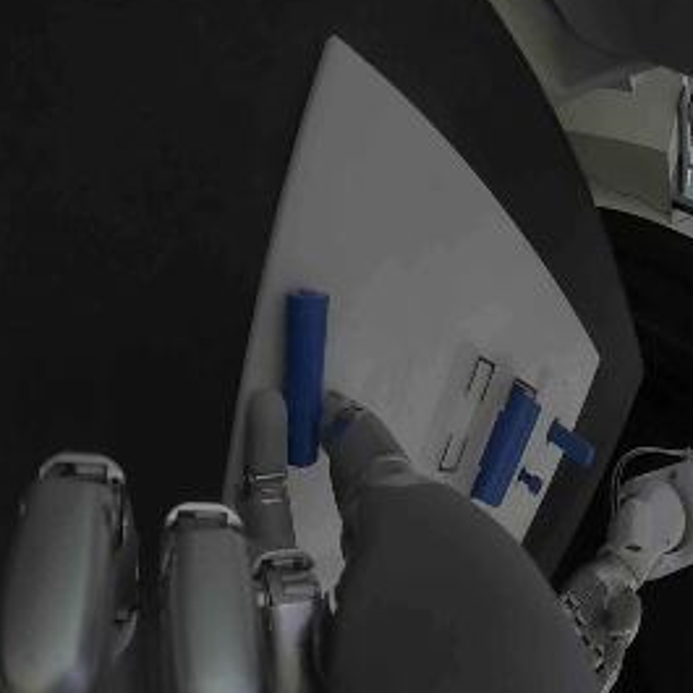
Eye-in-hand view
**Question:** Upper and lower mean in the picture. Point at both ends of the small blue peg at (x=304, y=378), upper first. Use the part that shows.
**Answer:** (x=306, y=288) and (x=304, y=467)

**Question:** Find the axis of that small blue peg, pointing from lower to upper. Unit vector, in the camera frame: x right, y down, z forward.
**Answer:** (0.08, -0.94, -0.33)

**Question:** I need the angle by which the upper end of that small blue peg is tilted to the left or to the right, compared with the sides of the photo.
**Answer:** Right by 1 deg

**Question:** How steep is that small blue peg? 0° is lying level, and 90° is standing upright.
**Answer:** 3 deg

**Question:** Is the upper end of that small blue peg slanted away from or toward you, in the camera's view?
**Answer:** Toward

